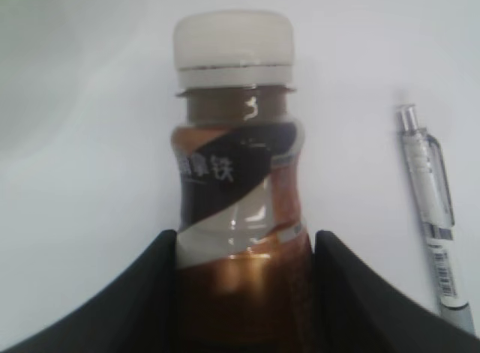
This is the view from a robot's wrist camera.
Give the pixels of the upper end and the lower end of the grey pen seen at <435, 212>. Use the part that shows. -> <412, 103> and <460, 334>
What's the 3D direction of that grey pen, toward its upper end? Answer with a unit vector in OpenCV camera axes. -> [-0.25, -0.96, -0.13]
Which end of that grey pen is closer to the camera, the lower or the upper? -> Upper
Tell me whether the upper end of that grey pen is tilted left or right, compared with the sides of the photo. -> Left
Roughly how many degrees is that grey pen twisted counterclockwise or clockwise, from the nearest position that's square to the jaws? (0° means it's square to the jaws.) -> 15° counterclockwise
